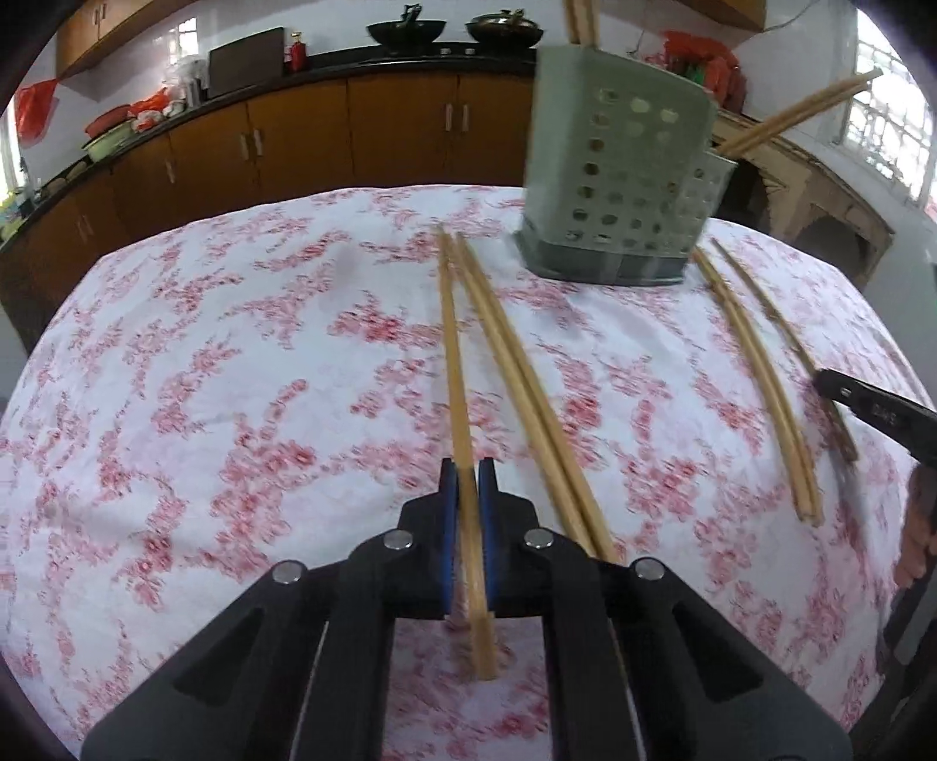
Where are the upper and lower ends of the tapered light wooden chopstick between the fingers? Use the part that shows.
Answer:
442,245 and 486,679
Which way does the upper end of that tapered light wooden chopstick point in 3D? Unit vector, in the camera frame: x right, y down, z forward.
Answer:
x=-0.10, y=-0.76, z=0.64
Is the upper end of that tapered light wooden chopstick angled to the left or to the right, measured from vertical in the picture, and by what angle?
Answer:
6° left
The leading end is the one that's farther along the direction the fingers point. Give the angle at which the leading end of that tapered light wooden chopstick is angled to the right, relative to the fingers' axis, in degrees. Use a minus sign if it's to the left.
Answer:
-6
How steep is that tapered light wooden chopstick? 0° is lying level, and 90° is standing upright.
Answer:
1°
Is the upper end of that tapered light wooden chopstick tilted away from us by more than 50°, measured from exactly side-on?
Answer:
No
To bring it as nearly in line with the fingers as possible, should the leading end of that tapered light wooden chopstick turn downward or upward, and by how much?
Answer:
Turn it 35° down
